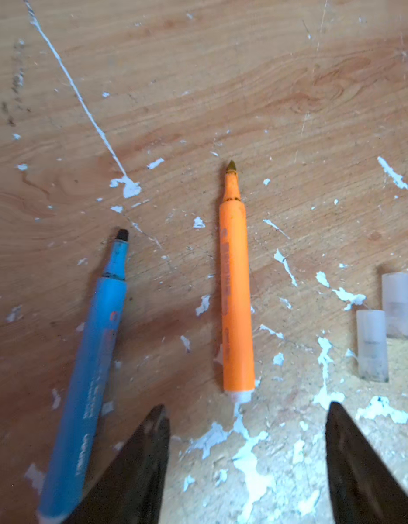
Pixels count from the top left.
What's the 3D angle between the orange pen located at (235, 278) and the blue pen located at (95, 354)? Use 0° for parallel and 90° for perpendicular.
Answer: 10°.
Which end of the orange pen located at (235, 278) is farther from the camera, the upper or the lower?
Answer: Upper.
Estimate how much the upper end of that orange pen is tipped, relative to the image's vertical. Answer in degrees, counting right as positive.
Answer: -2
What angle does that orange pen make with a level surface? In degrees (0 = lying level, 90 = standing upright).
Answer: 0°.
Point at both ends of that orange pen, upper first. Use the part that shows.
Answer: (232, 161) and (239, 403)
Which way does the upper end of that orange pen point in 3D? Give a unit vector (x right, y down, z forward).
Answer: [-0.01, -0.98, 0.22]
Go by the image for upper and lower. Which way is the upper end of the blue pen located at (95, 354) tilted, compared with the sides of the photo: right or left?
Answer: Right.
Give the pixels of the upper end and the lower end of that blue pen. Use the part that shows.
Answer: (125, 229) and (53, 523)
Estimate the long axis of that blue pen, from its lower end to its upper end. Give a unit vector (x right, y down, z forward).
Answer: [0.17, -0.96, 0.22]
